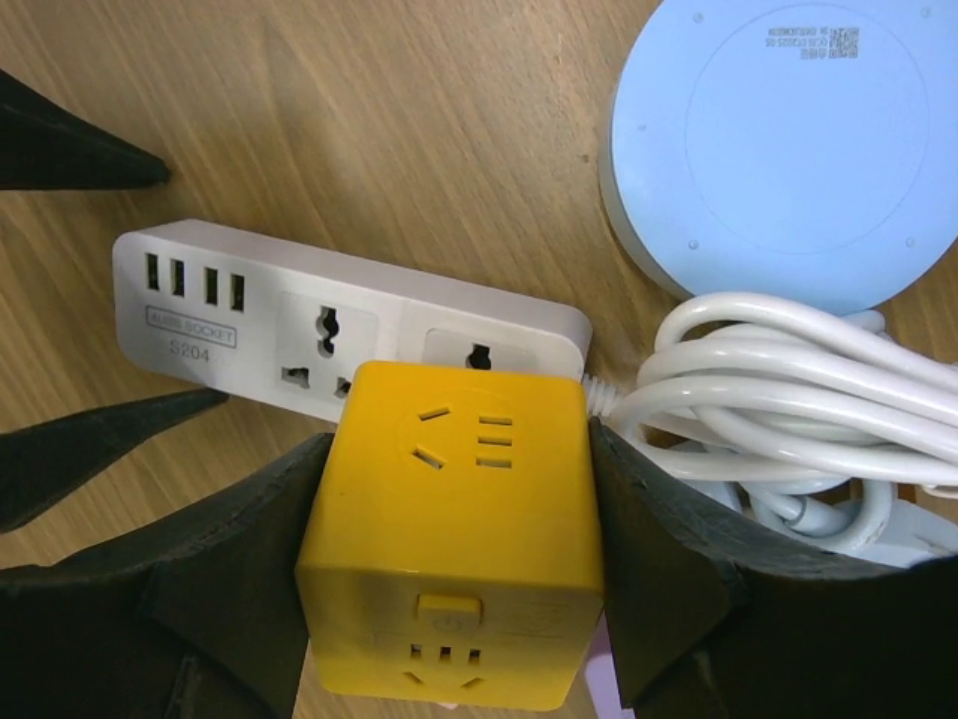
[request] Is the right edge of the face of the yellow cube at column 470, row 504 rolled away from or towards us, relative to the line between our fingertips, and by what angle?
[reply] 4° away
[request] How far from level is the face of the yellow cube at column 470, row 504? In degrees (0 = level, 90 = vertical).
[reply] 61°
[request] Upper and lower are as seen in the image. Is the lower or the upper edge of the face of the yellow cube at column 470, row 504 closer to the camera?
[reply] lower
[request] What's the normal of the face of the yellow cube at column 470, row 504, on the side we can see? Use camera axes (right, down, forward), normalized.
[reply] [0.06, -0.73, -0.68]
